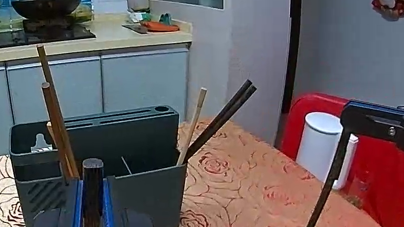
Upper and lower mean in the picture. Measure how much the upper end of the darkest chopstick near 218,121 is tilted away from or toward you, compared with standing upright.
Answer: 11 deg away.
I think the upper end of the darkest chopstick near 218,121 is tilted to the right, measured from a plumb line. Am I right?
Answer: Yes.
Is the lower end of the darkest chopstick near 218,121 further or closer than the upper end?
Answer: Further.
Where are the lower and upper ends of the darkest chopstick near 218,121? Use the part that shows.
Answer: 183,158 and 253,83
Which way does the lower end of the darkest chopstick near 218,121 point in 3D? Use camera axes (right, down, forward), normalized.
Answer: [-0.67, 0.72, 0.20]
